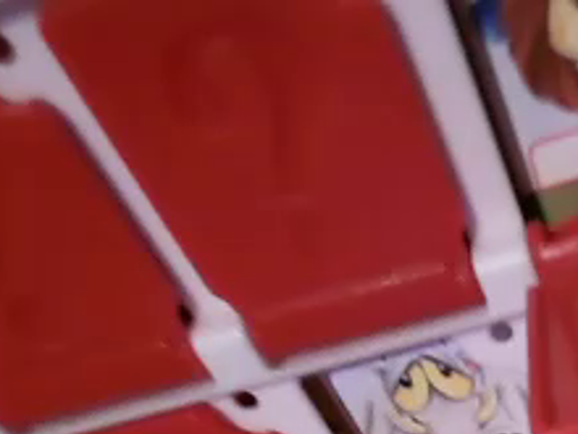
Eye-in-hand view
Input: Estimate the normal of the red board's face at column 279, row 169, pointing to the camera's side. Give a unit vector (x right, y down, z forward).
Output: [-0.14, 0.40, -0.91]
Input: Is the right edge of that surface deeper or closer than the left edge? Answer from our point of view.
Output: closer
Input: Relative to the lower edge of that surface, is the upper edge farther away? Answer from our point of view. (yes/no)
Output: no
